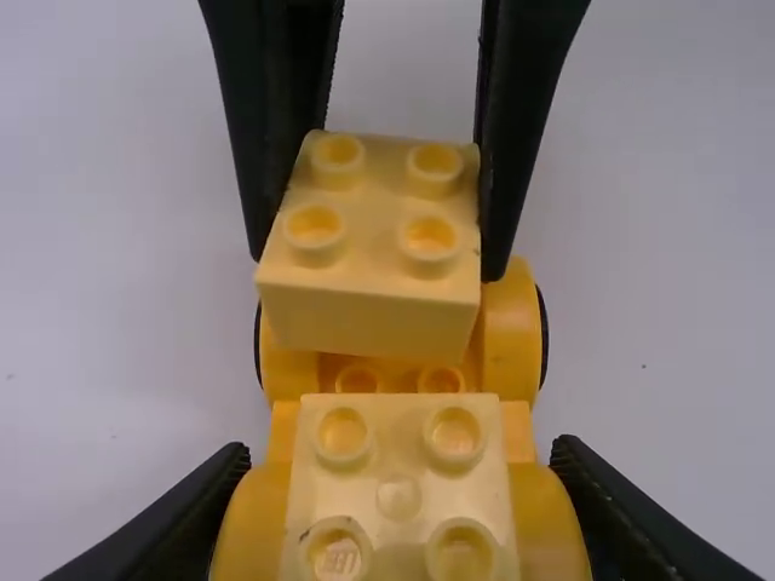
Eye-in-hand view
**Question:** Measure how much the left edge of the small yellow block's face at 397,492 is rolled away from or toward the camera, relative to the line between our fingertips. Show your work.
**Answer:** Normal (right, down, forward): [0.00, -0.55, -0.84]
Line between the fingertips: [1.00, -0.01, -0.02]
Result: 1° toward

